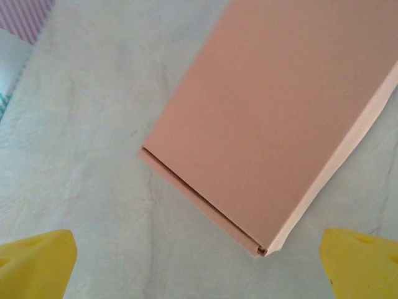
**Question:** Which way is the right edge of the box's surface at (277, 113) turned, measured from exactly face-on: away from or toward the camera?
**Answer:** toward

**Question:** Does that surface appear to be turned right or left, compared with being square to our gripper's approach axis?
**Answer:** left

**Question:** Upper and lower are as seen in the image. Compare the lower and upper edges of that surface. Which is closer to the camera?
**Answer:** lower

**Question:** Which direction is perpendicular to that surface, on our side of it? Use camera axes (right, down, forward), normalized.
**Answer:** [-0.45, -0.17, -0.88]

